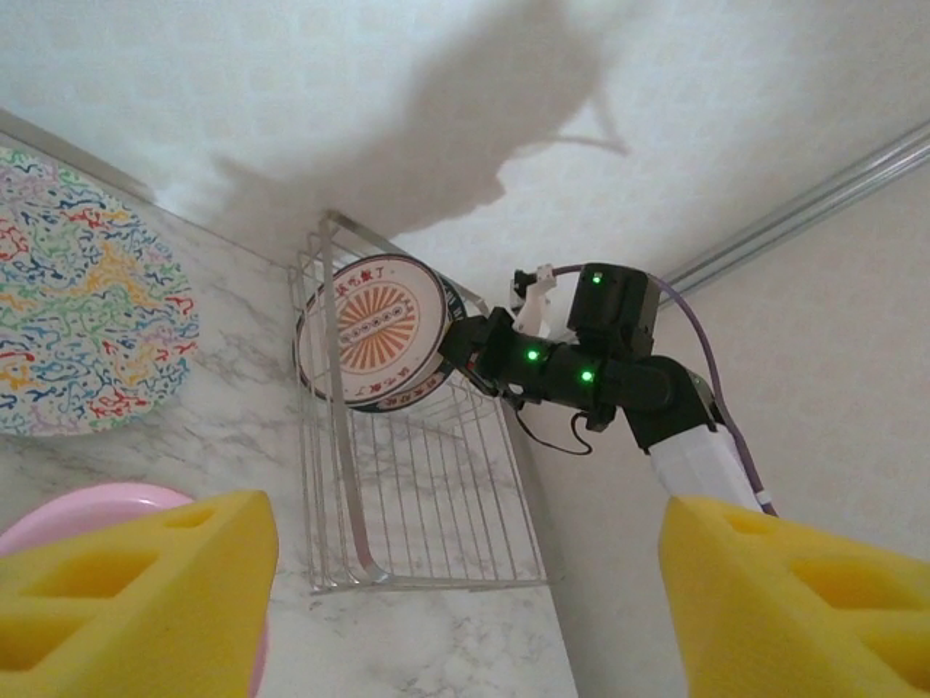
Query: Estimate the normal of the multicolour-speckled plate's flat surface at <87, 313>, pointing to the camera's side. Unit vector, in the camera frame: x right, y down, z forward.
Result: [0.76, -0.47, -0.45]
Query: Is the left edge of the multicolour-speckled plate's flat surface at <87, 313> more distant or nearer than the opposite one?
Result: Nearer
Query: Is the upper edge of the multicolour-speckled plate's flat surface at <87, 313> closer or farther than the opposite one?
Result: Farther
